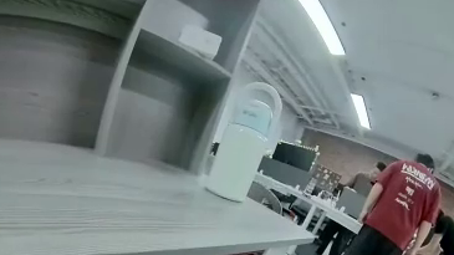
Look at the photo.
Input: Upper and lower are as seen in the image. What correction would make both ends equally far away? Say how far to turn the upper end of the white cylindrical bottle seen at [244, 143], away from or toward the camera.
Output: turn it 11° toward the camera
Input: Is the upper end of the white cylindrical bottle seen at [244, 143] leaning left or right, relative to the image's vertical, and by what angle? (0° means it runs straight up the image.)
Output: 22° right
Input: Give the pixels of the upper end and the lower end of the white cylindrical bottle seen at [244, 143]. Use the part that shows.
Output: [267, 85] and [221, 196]
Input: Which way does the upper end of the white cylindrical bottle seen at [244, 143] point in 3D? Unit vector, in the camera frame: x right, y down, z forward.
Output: x=0.36, y=-0.90, z=0.22
